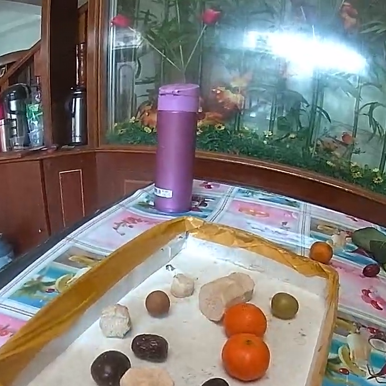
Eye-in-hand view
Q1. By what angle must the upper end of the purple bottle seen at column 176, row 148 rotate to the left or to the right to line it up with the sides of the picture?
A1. Turn it 4 degrees left.

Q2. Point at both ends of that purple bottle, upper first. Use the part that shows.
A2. column 181, row 83 and column 172, row 214

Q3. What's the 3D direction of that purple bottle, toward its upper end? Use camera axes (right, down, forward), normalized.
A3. (0.09, -0.97, -0.23)

